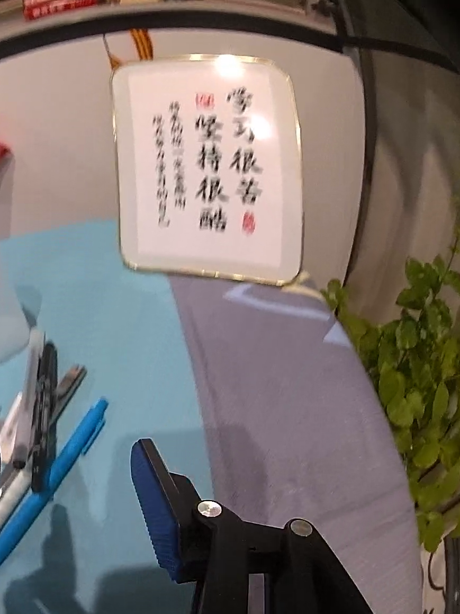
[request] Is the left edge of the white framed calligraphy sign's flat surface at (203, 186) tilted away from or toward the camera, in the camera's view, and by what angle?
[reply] Away from the camera by 4 degrees.
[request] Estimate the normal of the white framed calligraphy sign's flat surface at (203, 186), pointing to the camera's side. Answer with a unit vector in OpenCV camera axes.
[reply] (-0.01, 0.22, -0.98)
